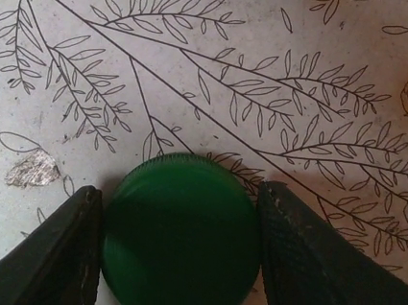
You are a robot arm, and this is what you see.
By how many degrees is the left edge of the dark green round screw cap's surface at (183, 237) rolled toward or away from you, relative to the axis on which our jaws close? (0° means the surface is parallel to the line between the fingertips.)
0°
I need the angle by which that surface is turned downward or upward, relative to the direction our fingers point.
31° upward
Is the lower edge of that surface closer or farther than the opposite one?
farther
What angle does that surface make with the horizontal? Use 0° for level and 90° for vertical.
1°
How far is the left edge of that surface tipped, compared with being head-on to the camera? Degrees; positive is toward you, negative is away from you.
1
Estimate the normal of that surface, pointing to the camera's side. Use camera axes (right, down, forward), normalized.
x=0.06, y=0.11, z=-0.99
